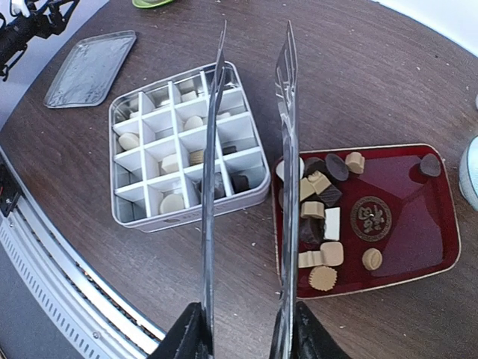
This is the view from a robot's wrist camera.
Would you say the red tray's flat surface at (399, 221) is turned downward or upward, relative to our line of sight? upward
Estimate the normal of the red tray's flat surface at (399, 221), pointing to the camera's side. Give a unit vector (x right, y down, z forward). (-0.12, -0.31, -0.94)
